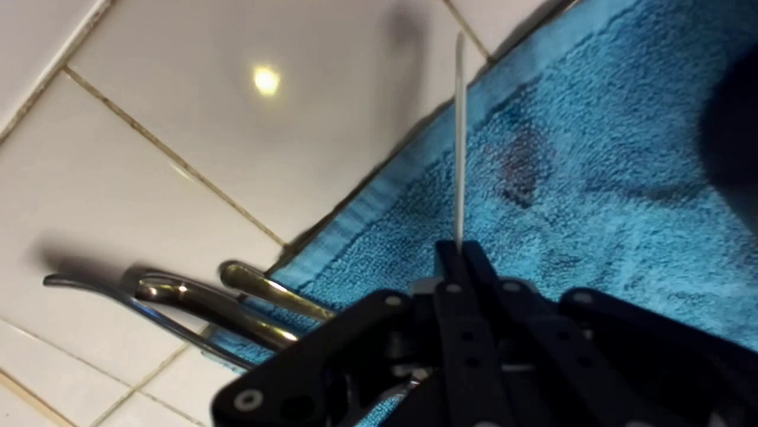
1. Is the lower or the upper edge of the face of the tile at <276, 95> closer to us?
Upper.
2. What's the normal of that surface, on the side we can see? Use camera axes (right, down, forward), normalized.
[0.09, 0.45, -0.89]
